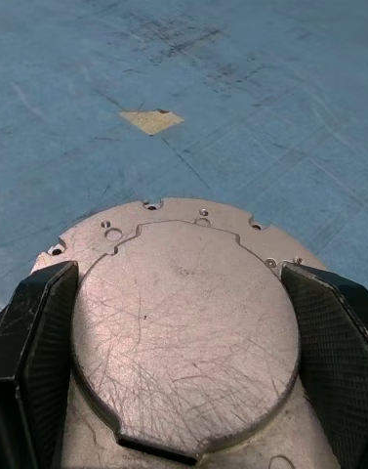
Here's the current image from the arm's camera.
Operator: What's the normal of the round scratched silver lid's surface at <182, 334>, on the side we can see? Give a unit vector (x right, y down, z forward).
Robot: (0.10, -0.68, -0.72)
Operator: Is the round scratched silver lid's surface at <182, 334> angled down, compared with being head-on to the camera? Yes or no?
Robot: No.
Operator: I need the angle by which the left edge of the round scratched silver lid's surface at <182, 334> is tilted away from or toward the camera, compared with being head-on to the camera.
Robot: Toward the camera by 7 deg.
